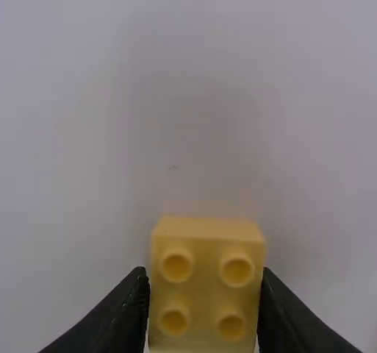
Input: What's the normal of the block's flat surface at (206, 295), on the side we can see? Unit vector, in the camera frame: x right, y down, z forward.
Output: [-0.09, 0.16, -0.98]
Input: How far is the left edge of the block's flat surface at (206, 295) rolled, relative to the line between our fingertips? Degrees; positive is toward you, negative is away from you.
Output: -3
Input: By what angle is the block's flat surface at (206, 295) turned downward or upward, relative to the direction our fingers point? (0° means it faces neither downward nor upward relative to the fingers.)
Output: upward by 16 degrees
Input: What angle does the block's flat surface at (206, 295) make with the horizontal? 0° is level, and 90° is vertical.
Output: 2 degrees
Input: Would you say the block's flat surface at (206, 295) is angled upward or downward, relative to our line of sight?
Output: downward
